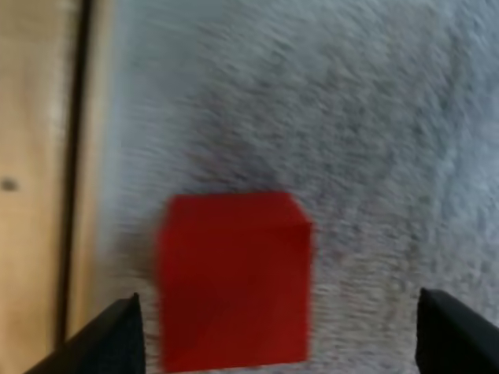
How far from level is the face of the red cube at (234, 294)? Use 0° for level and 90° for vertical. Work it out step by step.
Normal (right, down, forward): (0.09, 0.18, -0.98)
Up: (0.07, 0.19, -0.98)
Result: 1 degree
